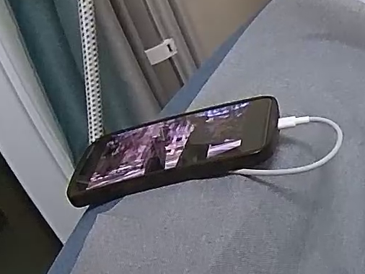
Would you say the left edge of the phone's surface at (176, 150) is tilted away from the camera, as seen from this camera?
Yes.

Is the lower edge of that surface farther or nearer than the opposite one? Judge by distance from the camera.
Nearer.

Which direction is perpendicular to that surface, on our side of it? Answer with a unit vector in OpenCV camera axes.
[-0.33, -0.81, -0.48]

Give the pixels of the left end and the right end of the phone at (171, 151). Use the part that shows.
(64, 183) and (281, 125)

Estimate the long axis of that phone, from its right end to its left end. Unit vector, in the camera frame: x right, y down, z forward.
[-0.94, 0.21, 0.29]

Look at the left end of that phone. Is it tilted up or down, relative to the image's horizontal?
Down.

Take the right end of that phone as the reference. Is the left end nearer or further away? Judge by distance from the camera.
Further away.

